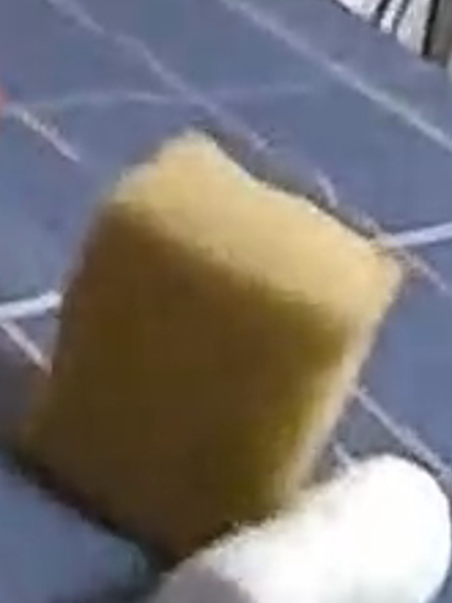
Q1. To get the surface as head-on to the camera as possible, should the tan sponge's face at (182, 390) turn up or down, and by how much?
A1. Turn it up by 26°

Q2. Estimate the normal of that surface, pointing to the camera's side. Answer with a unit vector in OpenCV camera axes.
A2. (-0.26, 0.37, -0.89)

